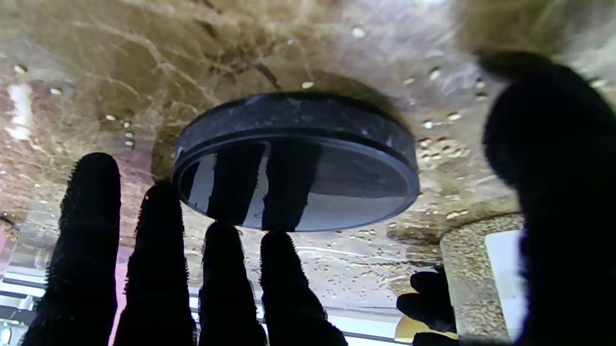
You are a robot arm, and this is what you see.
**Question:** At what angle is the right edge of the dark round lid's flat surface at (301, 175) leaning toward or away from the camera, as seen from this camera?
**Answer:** 0°

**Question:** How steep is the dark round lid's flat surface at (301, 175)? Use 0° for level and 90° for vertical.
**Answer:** 1°

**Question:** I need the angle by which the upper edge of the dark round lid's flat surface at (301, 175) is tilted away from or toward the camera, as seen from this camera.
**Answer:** toward the camera by 62°

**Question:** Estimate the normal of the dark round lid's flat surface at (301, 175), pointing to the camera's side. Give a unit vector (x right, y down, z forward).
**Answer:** x=0.01, y=0.88, z=-0.48

